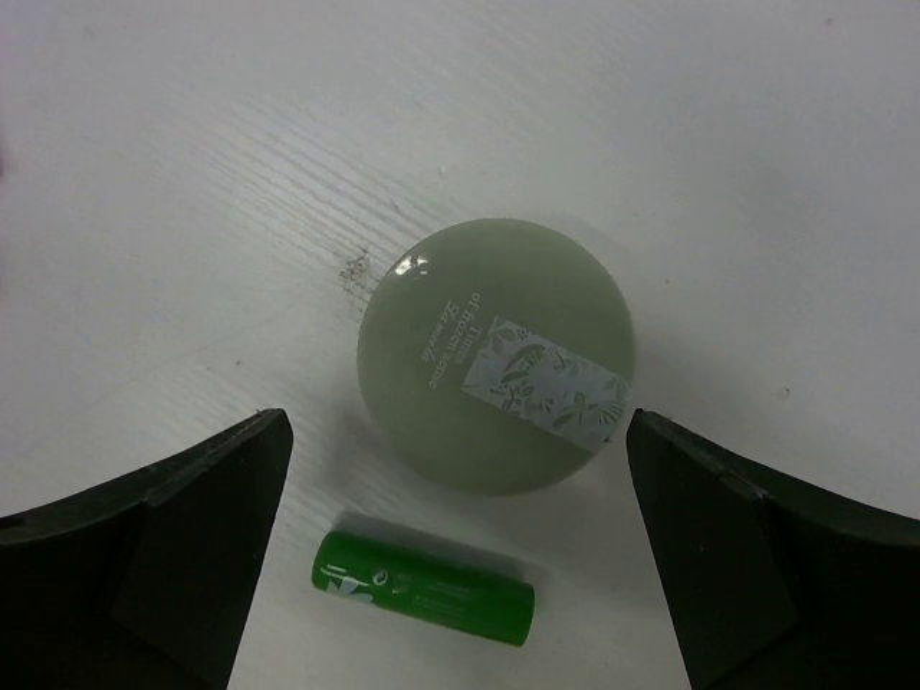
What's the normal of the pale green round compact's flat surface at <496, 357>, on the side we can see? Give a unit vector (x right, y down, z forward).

[0.01, 0.09, -1.00]

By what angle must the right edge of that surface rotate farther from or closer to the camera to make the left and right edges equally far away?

turn it closer to the camera by 4°

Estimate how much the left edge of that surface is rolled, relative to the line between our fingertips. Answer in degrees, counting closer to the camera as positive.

1

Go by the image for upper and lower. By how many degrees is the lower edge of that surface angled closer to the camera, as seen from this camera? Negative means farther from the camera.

-7

